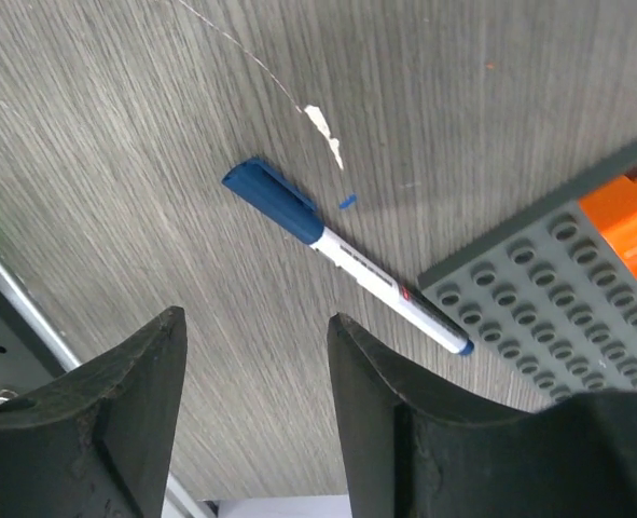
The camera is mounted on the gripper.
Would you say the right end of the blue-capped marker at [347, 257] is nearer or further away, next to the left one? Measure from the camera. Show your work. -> Ends: right [468, 356]; left [234, 164]
Axis, left to right (right, down, forward): (0.69, 0.55, 0.47)
Result: Further away
